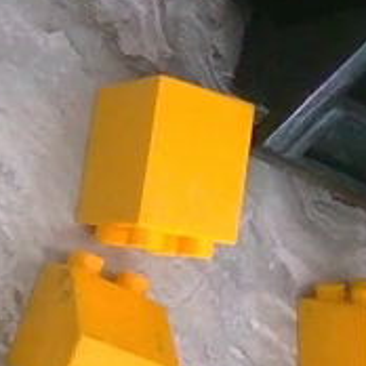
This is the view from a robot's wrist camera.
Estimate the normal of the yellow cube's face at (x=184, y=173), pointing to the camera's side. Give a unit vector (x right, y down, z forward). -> (0.56, -0.02, -0.83)
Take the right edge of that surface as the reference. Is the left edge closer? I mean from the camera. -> yes
